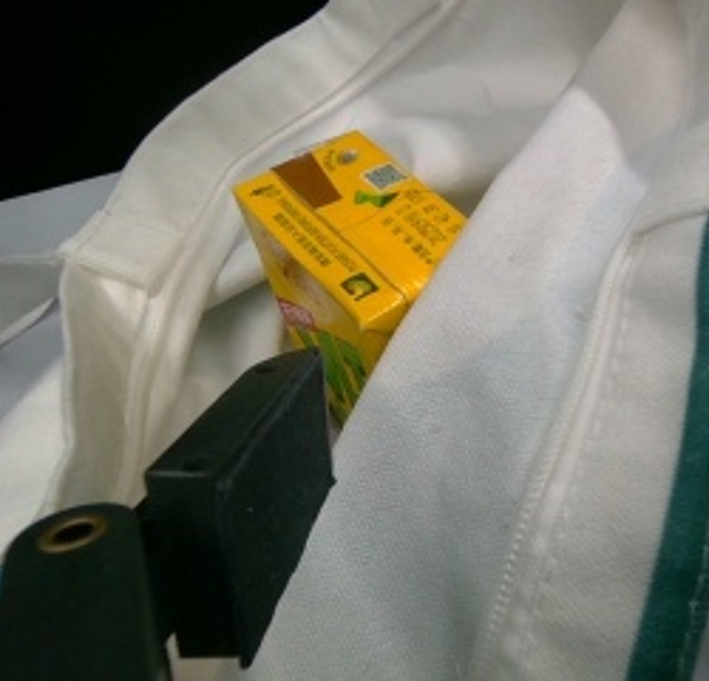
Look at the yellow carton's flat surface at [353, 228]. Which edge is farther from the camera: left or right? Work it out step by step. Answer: Normal (right, down, forward): (-0.20, -0.60, -0.77)
Result: left
